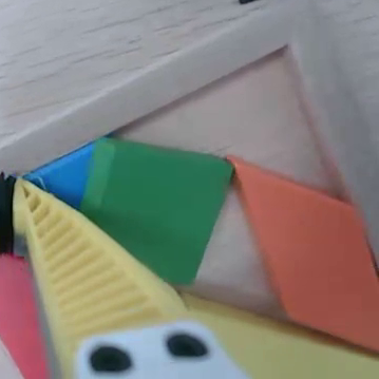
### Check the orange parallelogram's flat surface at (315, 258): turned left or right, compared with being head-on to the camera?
Right.

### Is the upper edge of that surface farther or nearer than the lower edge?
Nearer.

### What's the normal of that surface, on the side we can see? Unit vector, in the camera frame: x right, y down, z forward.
x=0.30, y=0.33, z=-0.90

